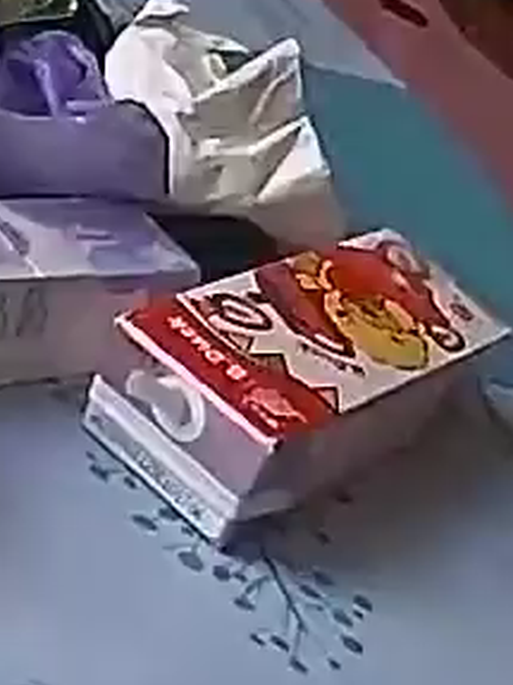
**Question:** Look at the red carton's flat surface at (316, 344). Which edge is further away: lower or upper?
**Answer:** the upper edge

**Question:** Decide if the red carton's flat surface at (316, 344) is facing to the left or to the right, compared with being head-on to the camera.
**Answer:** to the right

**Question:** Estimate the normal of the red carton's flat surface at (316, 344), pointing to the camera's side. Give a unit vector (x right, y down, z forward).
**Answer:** (0.38, -0.76, -0.52)

